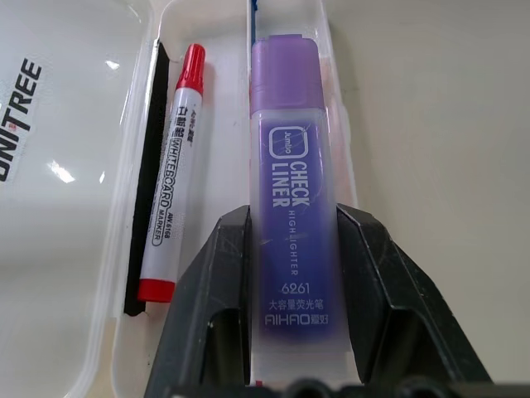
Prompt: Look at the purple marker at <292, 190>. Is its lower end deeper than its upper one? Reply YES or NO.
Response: NO

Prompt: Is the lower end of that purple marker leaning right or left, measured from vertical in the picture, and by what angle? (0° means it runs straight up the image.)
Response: 2° right

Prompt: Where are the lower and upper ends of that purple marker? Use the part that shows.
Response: <298, 343> and <285, 34>

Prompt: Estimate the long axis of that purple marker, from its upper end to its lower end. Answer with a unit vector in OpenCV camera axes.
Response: x=0.01, y=0.93, z=-0.37

